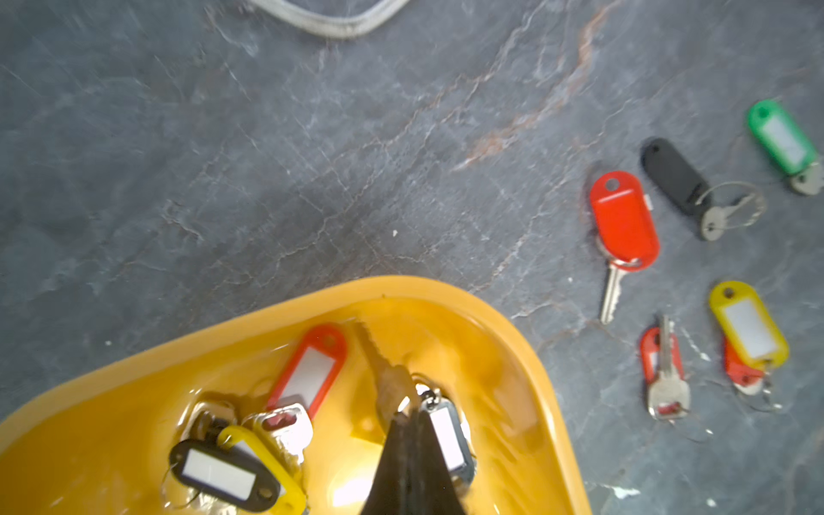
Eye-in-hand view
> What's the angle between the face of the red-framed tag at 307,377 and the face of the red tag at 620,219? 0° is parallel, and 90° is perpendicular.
37°
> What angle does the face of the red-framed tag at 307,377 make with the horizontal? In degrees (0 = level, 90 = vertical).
3°
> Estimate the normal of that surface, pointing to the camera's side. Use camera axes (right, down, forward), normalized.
[0.18, 0.02, -0.98]
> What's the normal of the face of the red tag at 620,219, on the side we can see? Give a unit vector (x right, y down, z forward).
[-0.45, 0.01, -0.89]
